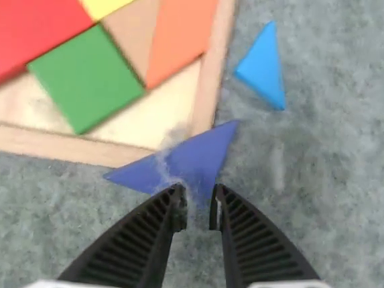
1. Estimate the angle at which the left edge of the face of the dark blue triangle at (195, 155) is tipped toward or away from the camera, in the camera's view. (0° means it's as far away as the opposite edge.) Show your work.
Normal (right, down, forward): [0.25, -0.03, -0.97]
Result: 15° toward
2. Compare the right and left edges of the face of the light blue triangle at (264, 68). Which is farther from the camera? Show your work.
Normal (right, down, forward): [0.15, 0.02, -0.99]
Result: Right
